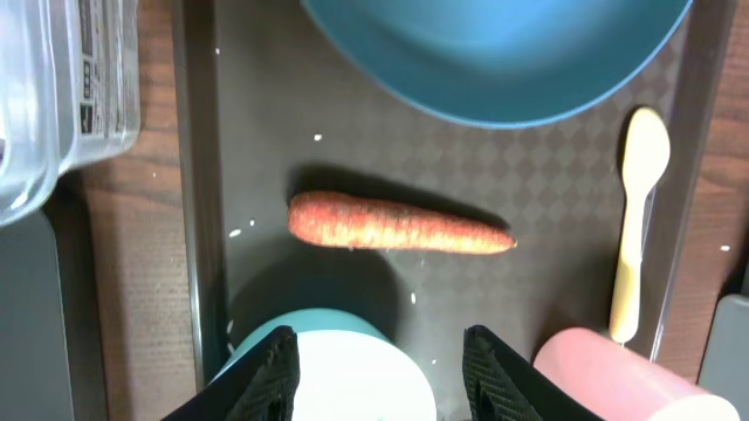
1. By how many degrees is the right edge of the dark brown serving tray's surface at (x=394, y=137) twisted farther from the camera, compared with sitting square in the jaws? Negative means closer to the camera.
13
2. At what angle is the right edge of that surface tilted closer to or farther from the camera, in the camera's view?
Farther from the camera by 15°
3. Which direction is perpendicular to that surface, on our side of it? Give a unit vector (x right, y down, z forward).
x=0.22, y=0.22, z=-0.95
